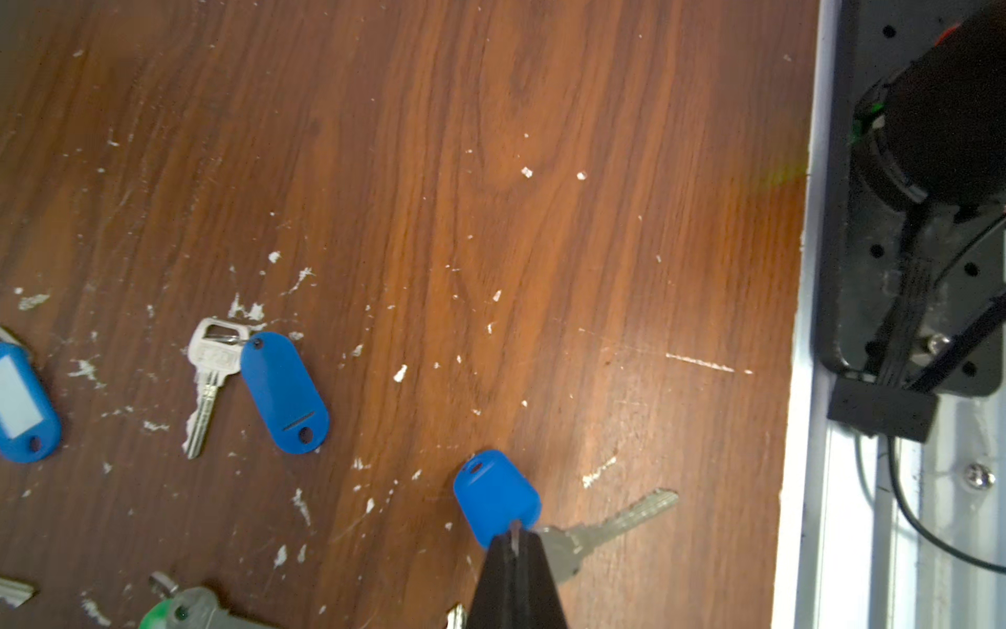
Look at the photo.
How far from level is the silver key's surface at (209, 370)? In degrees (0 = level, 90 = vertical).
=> 2°
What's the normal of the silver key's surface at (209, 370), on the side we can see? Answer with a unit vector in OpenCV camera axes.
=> x=0.01, y=-0.18, z=-0.98
